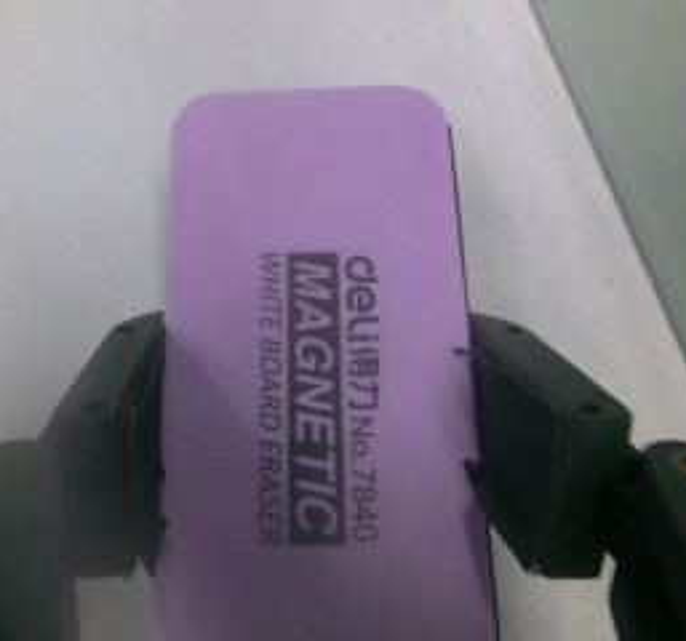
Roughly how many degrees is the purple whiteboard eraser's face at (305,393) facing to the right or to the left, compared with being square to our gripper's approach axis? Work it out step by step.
Normal (right, down, forward): [0.07, -0.24, -0.97]
Fingers: [-0.14, -0.31, 0.94]
Result: left by 5°
